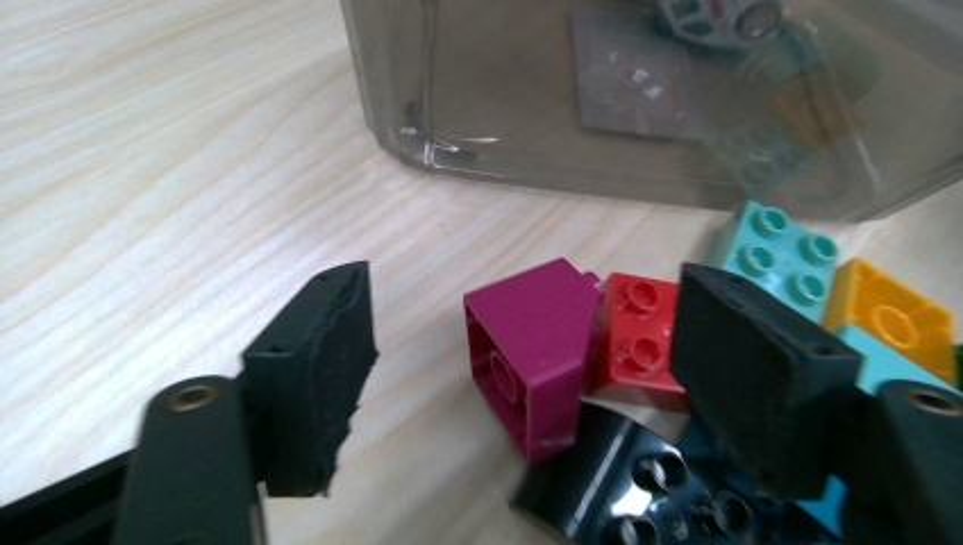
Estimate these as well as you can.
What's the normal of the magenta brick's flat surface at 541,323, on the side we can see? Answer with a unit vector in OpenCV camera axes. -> x=-0.06, y=-0.71, z=-0.70
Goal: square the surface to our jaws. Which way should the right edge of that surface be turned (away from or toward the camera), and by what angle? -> turn it away from the camera by 4 degrees
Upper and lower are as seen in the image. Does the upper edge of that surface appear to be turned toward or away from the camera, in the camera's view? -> away from the camera
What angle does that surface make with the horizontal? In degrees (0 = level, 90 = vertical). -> 21 degrees
